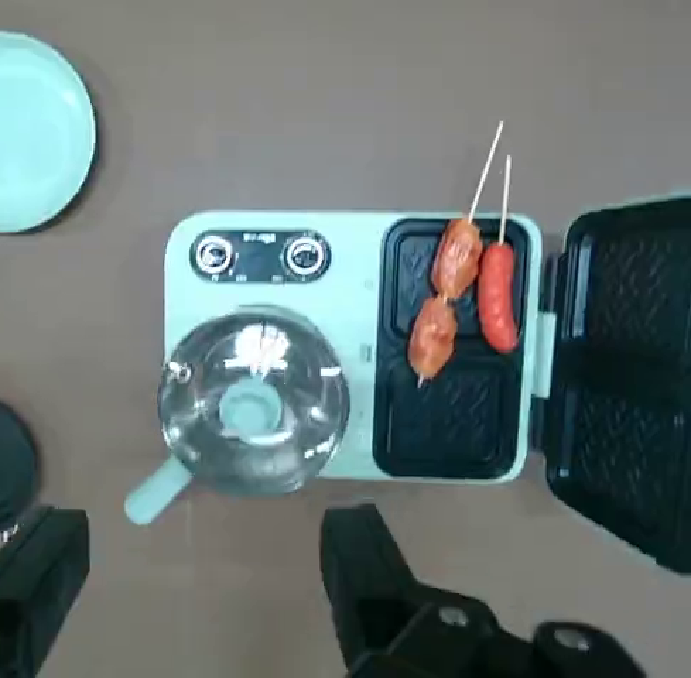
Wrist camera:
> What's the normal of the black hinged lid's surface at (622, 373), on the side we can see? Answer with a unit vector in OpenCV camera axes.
x=-0.96, y=0.00, z=-0.28
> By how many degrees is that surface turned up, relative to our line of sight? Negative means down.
-2
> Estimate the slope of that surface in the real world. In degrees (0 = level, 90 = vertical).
80°
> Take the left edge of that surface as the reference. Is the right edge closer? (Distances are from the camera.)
yes
